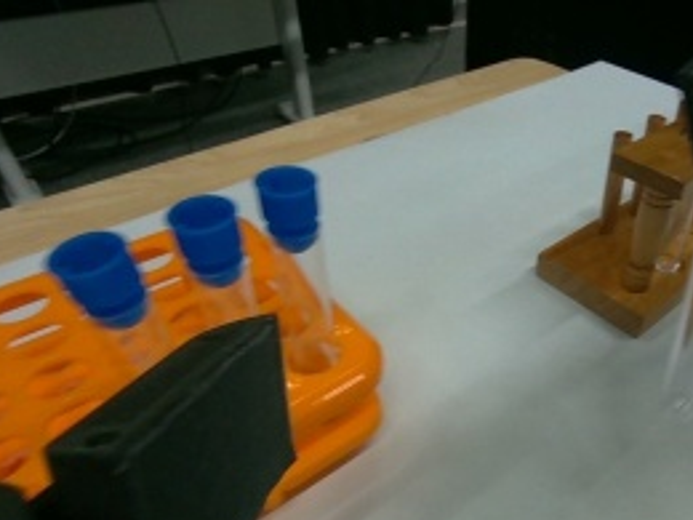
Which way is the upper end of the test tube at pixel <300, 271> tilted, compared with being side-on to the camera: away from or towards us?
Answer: towards
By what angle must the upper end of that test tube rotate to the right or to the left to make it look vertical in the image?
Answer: turn it right by 9 degrees
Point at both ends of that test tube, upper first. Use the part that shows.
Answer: <284, 166> and <317, 371>
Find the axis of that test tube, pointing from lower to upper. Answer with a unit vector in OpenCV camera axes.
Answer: x=-0.06, y=-0.78, z=-0.62
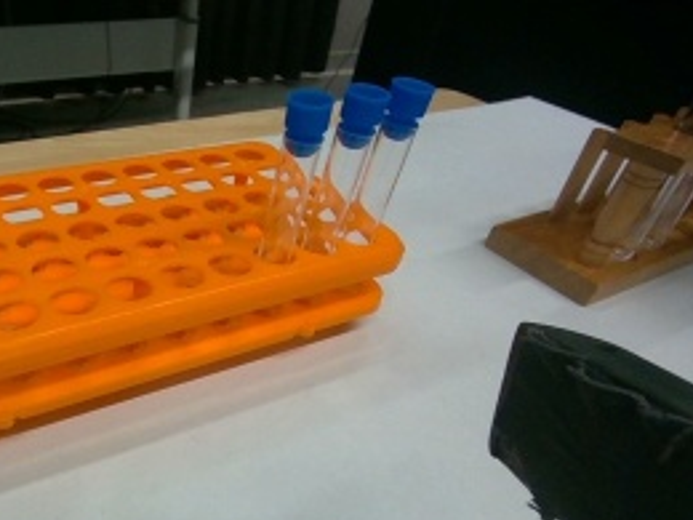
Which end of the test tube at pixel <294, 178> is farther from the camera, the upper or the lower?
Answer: lower
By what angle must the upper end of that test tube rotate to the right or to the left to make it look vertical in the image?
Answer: turn it left by 12 degrees
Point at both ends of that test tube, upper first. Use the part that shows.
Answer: <313, 88> and <276, 262>
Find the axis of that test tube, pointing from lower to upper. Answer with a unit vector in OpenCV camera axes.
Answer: x=0.23, y=-0.75, z=-0.62
